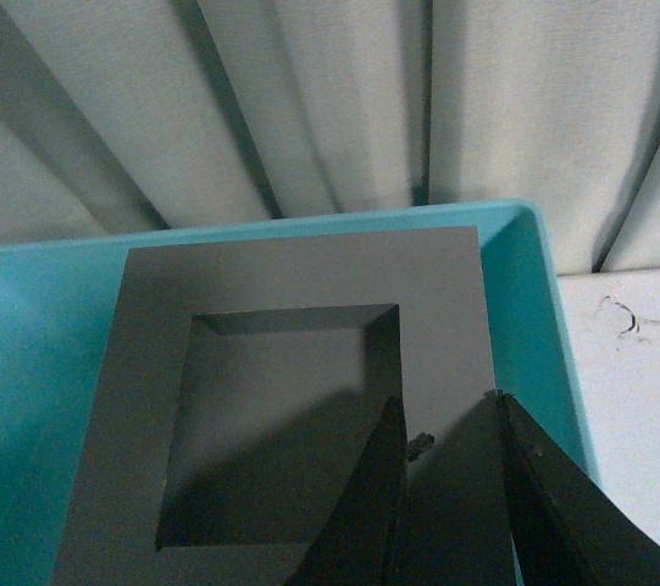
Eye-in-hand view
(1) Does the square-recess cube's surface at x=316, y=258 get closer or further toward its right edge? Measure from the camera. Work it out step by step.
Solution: Normal (right, down, forward): x=-0.21, y=-0.42, z=-0.88
Result: Closer.
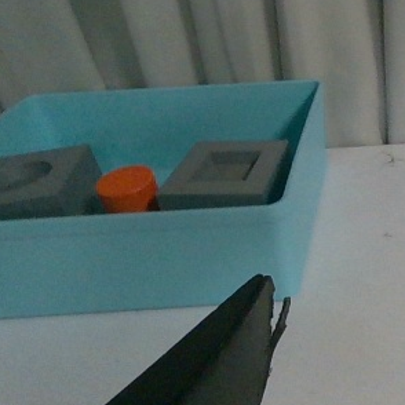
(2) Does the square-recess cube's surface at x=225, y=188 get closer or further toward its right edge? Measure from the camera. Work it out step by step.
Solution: Normal (right, down, forward): x=-0.23, y=-0.81, z=-0.54
Result: Closer.
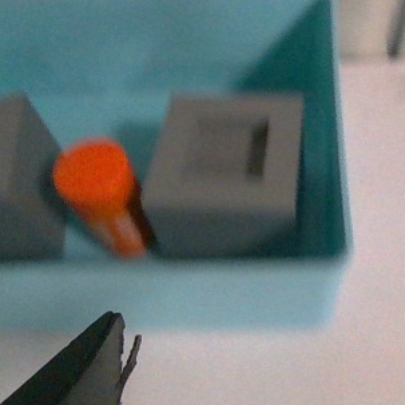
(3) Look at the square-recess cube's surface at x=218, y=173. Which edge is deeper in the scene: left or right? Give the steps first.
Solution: Normal (right, down, forward): x=-0.16, y=-0.55, z=-0.82
Result: Left.
